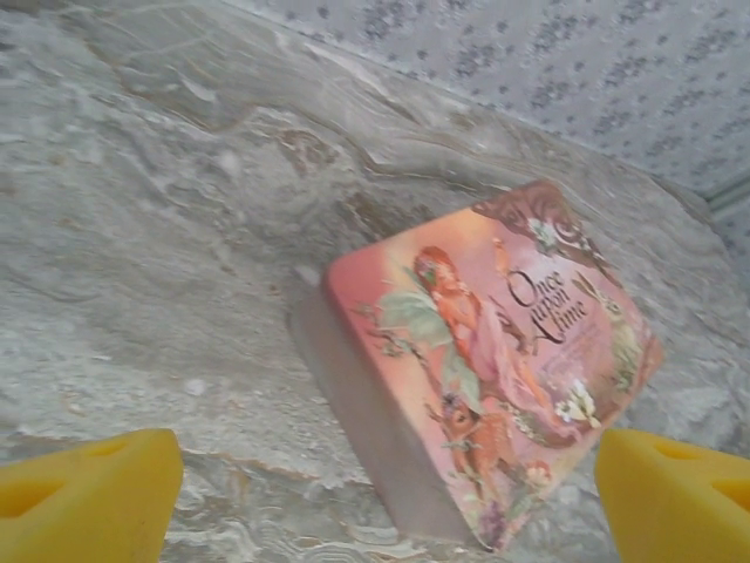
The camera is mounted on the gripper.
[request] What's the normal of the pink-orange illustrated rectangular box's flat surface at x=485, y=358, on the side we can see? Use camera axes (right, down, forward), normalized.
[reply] x=0.45, y=-0.37, z=-0.81
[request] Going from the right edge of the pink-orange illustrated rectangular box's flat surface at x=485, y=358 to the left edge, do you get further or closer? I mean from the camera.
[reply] closer
